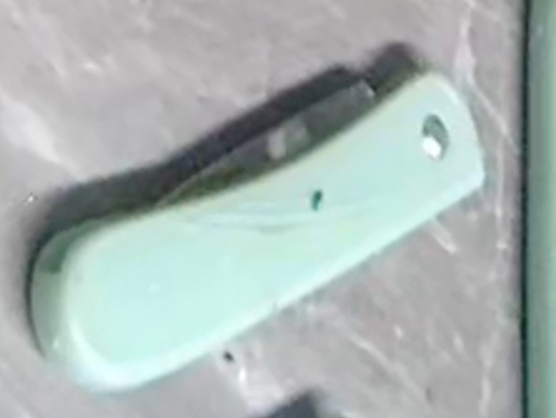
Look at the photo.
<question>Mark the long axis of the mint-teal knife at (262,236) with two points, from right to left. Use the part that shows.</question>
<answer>(473,118) and (43,357)</answer>
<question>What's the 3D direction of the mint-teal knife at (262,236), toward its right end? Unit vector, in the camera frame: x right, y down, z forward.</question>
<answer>[0.69, -0.33, 0.64]</answer>
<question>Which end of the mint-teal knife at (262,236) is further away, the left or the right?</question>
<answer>right</answer>
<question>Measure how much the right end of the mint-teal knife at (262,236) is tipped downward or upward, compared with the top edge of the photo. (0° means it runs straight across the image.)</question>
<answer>29 deg up</answer>
